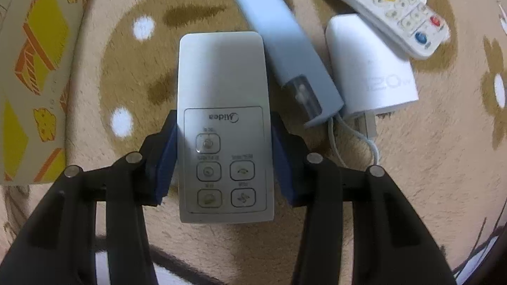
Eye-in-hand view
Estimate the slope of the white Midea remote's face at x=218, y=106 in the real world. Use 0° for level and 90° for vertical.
4°

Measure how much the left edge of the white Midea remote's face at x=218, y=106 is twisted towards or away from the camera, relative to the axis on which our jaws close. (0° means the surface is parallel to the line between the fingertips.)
5° away from the camera

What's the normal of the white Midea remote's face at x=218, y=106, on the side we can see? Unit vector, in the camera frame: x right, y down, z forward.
x=0.05, y=0.00, z=-1.00

